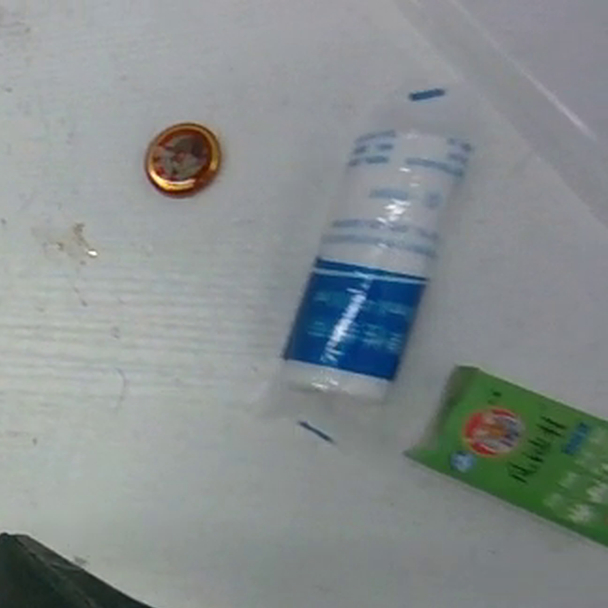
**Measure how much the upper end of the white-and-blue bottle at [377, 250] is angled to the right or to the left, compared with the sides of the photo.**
19 deg right

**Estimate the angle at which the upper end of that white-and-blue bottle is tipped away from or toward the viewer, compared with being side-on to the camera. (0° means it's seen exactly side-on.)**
10 deg away

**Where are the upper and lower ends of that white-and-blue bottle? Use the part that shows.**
[432, 88] and [329, 393]

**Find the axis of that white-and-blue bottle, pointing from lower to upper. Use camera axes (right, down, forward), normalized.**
(0.24, -0.97, 0.10)

